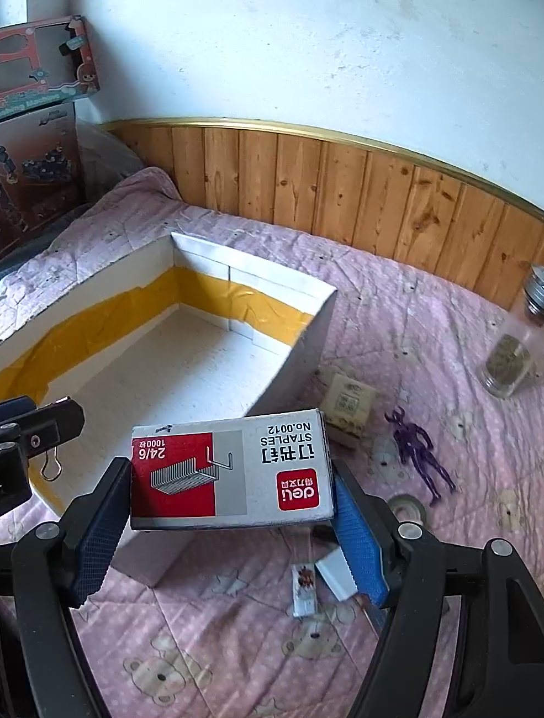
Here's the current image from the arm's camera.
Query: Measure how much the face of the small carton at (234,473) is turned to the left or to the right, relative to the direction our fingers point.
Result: To the left by 10°.
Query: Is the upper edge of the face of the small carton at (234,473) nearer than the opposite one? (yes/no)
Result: No.
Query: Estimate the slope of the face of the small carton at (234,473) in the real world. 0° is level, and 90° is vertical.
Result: 15°.
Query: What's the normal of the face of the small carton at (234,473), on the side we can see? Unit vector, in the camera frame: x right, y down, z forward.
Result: [-0.01, -0.51, -0.86]
